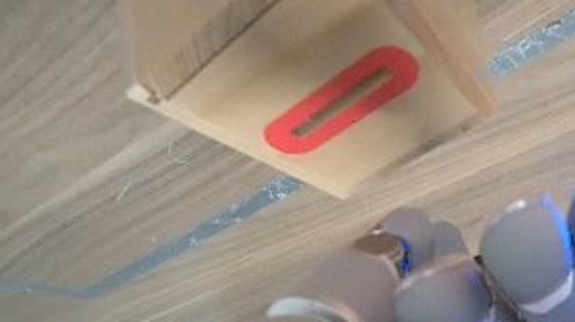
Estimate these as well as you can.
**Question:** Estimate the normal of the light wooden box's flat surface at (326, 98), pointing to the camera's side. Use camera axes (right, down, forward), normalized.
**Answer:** [0.07, 0.84, -0.54]

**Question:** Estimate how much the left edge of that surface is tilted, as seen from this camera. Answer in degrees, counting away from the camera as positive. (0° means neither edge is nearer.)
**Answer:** -7

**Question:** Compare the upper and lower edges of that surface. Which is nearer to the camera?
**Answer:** Upper

